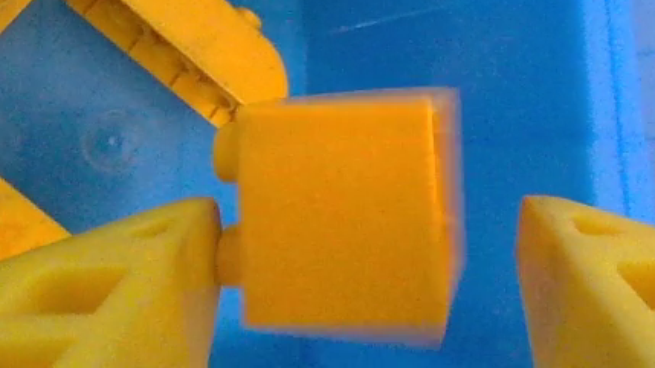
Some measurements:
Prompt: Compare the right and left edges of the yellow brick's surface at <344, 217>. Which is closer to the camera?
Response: Right.

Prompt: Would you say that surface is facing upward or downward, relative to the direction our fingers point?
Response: Up.

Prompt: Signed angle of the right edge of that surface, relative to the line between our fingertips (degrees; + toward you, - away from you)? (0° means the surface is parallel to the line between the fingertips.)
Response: 7

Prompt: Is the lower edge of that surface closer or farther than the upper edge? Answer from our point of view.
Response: Farther.

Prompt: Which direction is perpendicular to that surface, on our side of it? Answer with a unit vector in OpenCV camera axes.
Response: [-0.19, 0.19, -0.96]

